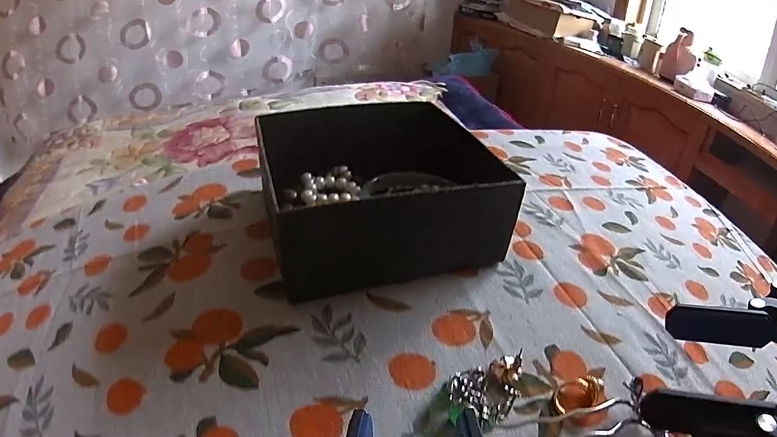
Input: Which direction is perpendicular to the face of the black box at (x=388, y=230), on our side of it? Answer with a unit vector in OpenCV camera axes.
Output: (0.33, 0.56, -0.76)
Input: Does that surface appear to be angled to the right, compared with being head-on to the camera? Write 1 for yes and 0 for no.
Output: 1
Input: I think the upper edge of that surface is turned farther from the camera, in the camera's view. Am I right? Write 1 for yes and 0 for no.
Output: 0
